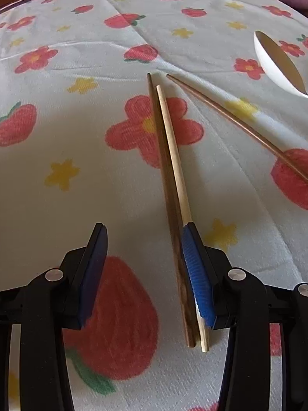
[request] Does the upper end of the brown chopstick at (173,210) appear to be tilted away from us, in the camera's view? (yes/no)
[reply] yes
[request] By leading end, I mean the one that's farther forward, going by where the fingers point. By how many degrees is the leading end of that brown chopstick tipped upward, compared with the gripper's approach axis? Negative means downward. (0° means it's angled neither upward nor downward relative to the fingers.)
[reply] 45
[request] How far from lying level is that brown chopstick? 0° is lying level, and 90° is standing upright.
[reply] 0°
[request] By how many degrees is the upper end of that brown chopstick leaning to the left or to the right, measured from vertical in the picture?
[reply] to the left by 9°
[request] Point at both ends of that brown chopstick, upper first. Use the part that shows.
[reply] (149,73) and (191,347)
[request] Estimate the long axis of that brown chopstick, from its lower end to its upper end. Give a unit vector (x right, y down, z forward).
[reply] x=-0.11, y=-0.93, z=0.36
